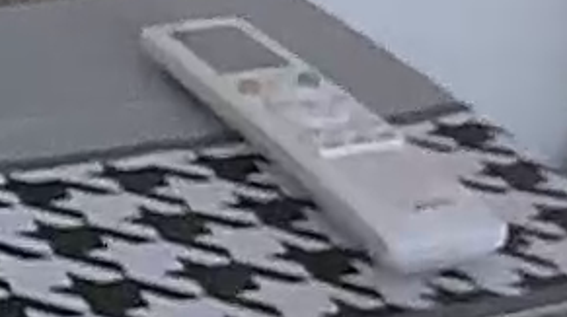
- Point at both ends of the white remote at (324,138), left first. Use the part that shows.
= (155,12) and (483,274)
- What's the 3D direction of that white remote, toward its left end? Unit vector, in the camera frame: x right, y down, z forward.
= [-0.51, -0.40, 0.76]
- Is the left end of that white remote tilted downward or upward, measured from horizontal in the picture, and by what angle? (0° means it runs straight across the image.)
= 39° upward
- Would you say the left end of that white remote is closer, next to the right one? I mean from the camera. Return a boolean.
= False
